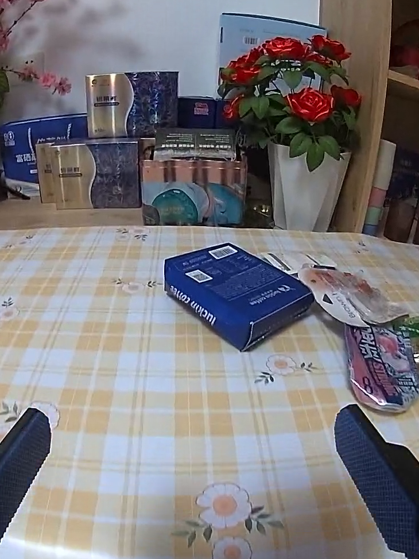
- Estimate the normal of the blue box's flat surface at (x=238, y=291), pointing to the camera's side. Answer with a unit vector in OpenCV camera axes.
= (0.05, -0.87, -0.49)
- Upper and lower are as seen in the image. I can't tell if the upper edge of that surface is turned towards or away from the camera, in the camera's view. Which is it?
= away from the camera
